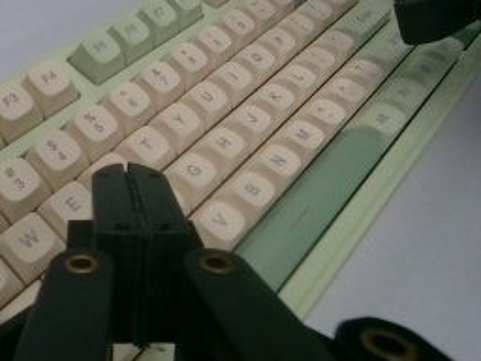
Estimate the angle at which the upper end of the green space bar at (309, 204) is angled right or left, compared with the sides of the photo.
Right by 39°.

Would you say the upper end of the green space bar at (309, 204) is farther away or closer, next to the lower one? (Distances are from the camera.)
Farther away.

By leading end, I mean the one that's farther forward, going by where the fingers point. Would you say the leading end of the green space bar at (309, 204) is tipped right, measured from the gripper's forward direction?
Yes.

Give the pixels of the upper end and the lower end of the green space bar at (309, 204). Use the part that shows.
(371, 129) and (253, 273)

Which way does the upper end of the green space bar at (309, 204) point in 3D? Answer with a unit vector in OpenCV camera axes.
[0.52, -0.57, 0.64]

